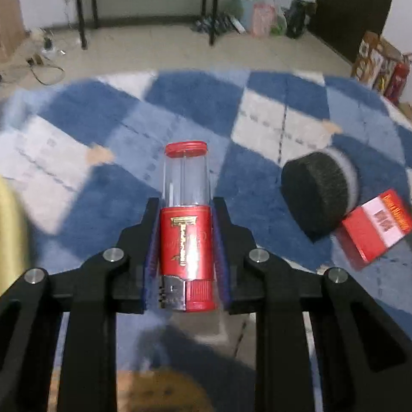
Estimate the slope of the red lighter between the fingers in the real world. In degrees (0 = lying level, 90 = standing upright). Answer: 6°.
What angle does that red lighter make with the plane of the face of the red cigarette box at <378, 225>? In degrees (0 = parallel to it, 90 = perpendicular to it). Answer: 11°.
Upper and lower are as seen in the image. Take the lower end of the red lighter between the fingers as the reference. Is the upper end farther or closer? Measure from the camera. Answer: Farther.
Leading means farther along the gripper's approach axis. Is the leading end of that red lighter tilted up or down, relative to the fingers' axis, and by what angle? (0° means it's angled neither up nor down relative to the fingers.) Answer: 39° up.
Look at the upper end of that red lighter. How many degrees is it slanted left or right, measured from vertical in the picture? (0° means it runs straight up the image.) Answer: 1° left.
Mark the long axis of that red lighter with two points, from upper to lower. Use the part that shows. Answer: <184, 140> and <187, 312>
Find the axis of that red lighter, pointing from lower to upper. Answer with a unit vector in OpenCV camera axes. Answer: (-0.05, -0.93, 0.36)
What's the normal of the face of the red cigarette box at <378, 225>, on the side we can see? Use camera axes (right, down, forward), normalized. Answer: (0.04, -0.53, -0.84)
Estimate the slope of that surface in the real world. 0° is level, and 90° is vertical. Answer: 6°.
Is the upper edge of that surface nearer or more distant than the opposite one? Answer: More distant.
